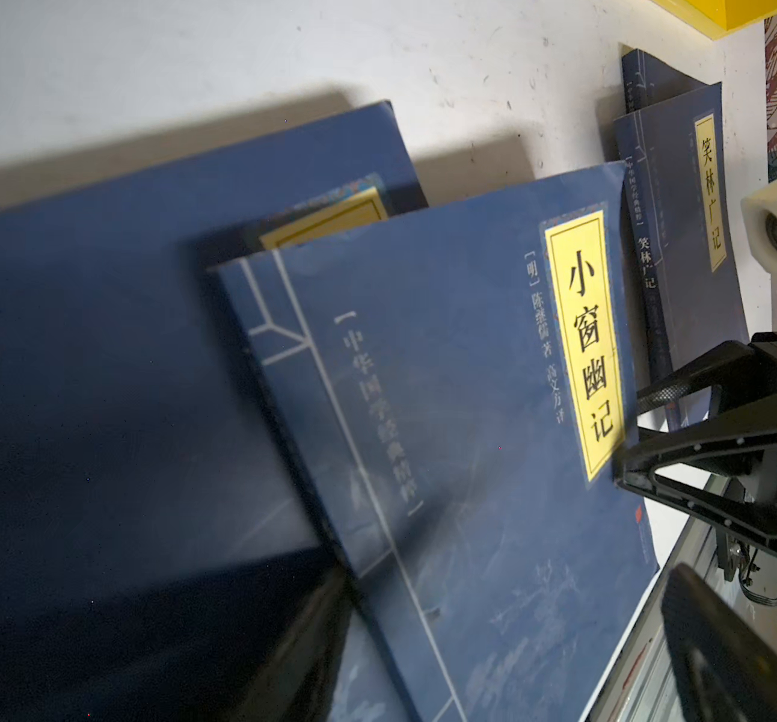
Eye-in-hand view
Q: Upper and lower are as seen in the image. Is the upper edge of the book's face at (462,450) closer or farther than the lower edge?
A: Closer
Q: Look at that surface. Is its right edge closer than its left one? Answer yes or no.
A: No
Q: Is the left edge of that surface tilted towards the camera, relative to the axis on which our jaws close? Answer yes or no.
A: Yes
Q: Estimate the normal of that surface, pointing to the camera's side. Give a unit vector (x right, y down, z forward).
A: (0.47, 0.10, -0.88)
